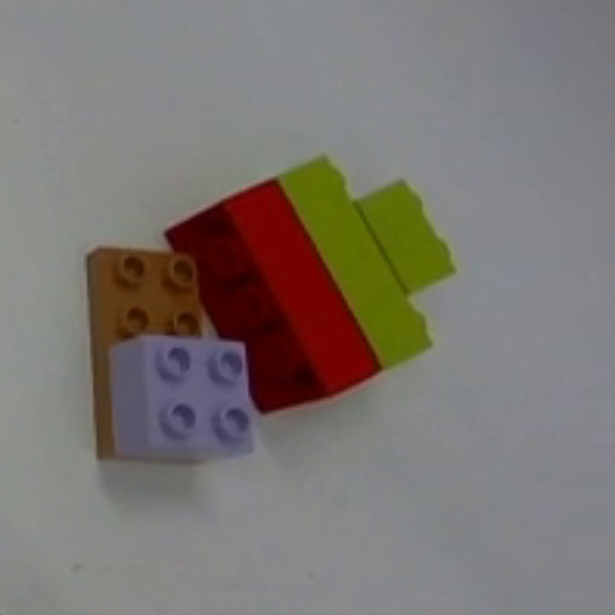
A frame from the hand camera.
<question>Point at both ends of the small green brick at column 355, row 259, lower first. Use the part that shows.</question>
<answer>column 409, row 357 and column 302, row 165</answer>
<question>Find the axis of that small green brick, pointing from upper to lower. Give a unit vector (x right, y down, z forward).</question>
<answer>x=0.43, y=0.90, z=0.04</answer>
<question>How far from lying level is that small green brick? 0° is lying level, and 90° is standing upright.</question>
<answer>0°.</answer>
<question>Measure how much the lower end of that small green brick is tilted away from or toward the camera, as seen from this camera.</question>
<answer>Away from the camera by 1°.</answer>
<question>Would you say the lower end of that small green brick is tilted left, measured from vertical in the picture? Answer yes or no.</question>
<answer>No.</answer>
